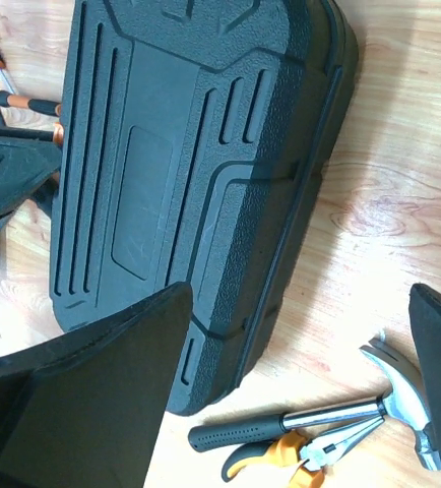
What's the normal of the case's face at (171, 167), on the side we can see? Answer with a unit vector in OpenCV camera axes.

x=-0.65, y=0.17, z=-0.74

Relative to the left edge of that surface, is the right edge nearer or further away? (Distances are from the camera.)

nearer

